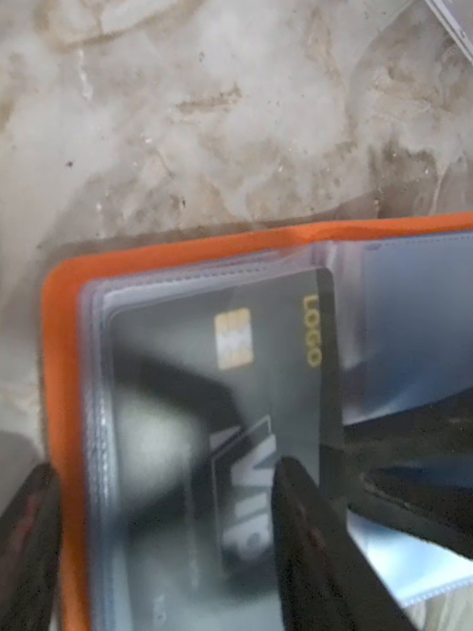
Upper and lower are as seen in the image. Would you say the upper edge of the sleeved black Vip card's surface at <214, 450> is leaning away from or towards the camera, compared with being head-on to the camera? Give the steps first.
Normal (right, down, forward): x=0.49, y=0.22, z=-0.84
Result: Towards.
